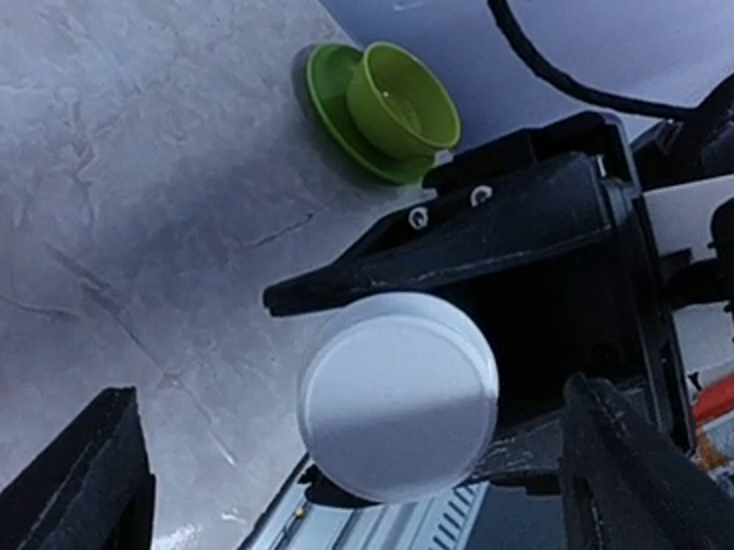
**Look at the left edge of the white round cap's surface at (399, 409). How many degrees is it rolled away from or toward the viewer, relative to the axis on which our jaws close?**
Away by 3°

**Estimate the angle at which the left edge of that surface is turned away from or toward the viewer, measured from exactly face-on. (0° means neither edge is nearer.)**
0°

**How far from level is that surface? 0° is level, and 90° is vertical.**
54°

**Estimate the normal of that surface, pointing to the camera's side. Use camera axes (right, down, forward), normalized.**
x=-0.04, y=0.00, z=-1.00

